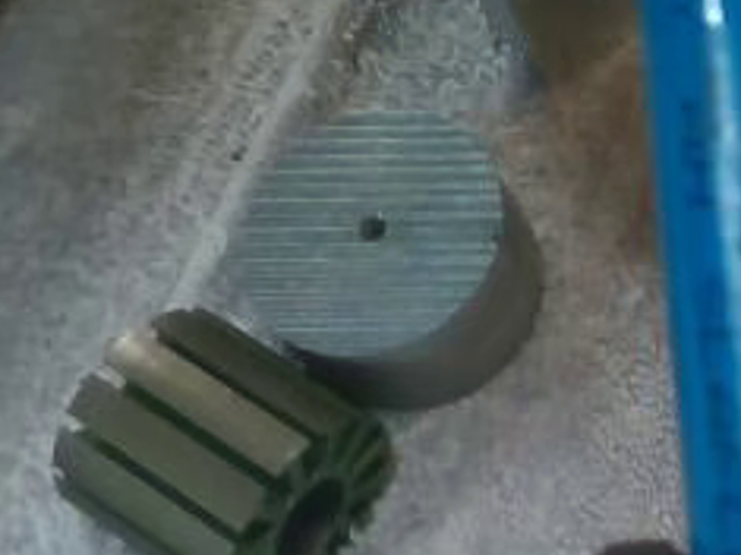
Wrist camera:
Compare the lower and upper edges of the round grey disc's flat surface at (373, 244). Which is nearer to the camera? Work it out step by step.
Normal (right, down, forward): x=-0.28, y=-0.43, z=-0.86
Result: The lower edge.
